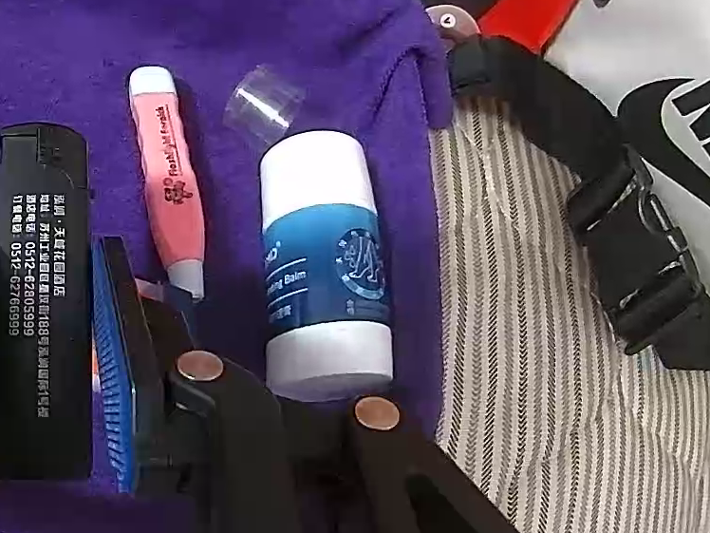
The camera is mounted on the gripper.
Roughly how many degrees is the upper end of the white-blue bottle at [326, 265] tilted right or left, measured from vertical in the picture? 3 degrees left.
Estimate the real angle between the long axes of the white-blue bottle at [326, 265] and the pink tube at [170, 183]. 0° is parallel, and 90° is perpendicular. 12 degrees.
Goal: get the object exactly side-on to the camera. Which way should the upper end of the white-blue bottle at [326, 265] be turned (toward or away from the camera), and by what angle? Turn it 24 degrees toward the camera.
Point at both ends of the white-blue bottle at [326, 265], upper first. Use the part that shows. [313, 131] and [328, 400]
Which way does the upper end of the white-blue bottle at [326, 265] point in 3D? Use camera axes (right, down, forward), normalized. [-0.10, -0.92, 0.38]
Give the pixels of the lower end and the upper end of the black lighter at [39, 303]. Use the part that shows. [35, 480] and [43, 123]
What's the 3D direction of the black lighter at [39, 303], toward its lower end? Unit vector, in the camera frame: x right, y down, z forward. [0.19, 0.96, -0.22]
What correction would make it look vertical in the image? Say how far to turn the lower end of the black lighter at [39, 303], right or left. Turn it 1 degree right.
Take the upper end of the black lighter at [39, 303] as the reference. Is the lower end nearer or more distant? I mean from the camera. Nearer.
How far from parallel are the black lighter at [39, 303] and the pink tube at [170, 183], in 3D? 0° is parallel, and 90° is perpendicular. 8 degrees.
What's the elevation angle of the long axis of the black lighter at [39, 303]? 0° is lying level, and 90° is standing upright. 6 degrees.
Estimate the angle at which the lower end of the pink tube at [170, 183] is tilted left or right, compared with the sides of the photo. 11 degrees right.
